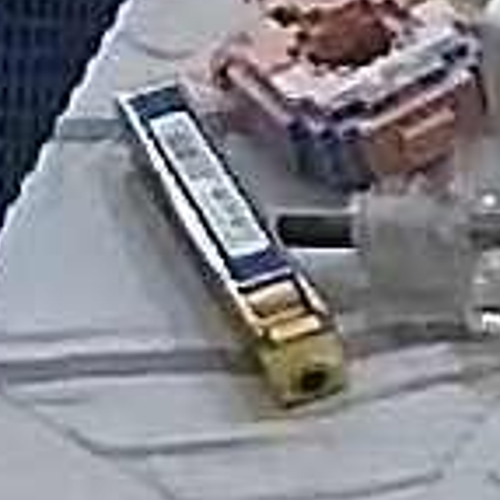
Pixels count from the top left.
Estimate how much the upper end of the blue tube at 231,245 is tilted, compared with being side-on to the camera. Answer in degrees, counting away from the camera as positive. 42
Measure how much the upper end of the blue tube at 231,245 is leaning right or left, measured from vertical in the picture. 33° left
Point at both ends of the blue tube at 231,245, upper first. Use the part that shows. 136,90 and 331,396
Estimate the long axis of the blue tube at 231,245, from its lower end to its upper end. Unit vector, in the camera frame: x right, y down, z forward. x=-0.38, y=-0.65, z=0.66
